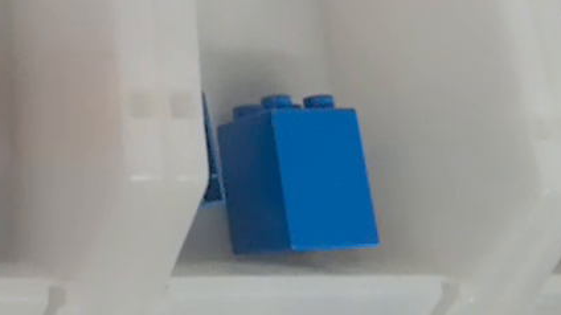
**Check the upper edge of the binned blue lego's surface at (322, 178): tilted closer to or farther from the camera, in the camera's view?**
Farther

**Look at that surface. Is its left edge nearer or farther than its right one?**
Nearer

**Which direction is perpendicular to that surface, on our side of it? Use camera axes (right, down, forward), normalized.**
x=0.51, y=-0.15, z=-0.85

